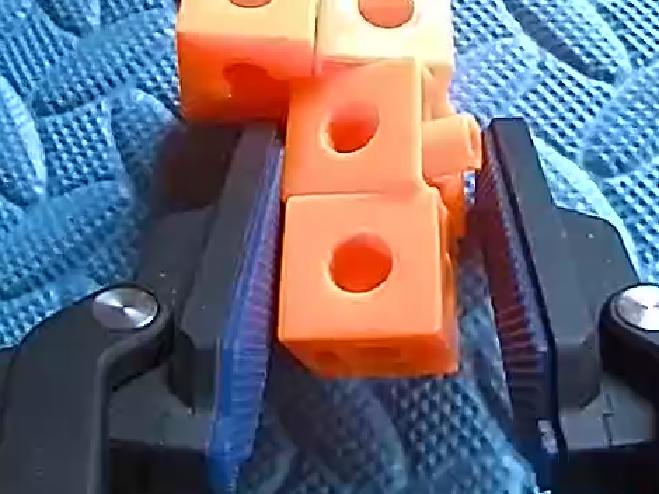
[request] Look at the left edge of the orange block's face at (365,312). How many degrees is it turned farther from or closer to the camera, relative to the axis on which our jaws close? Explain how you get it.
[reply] Normal (right, down, forward): [-0.12, -0.38, -0.92]
Line between the fingertips: [1.00, 0.01, -0.05]
Result: 4 degrees farther
